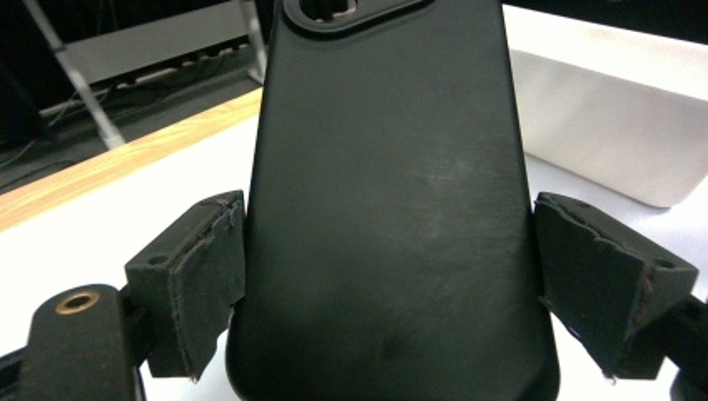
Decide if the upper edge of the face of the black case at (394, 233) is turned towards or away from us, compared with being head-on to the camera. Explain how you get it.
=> Normal (right, down, forward): x=-0.03, y=-0.31, z=-0.95
Result: Away.
